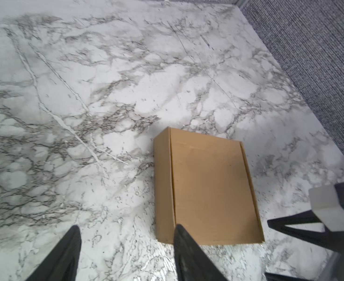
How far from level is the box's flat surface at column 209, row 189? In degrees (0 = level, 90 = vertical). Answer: 1 deg
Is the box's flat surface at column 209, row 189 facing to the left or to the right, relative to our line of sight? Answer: To the right
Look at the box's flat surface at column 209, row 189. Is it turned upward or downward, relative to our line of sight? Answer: Upward
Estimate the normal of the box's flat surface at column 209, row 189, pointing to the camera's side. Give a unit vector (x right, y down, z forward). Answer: x=0.52, y=-0.35, z=-0.78
